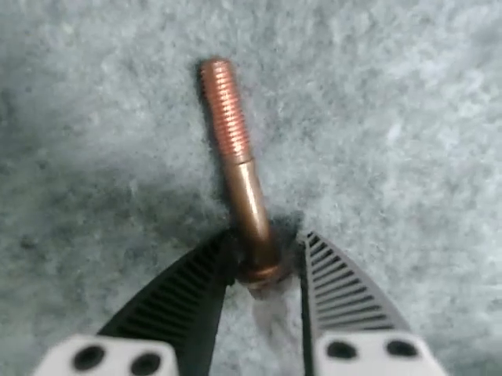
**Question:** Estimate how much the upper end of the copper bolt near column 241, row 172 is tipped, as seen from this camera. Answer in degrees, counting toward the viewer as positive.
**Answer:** 13

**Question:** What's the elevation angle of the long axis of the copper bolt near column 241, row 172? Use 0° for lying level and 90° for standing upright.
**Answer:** 4 deg

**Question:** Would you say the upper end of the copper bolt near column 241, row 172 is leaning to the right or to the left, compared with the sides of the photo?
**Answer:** left

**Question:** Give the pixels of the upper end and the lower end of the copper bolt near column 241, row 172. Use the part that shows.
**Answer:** column 214, row 58 and column 268, row 283

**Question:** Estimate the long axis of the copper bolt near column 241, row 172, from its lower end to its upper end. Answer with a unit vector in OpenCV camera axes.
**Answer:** x=-0.22, y=-0.94, z=-0.26

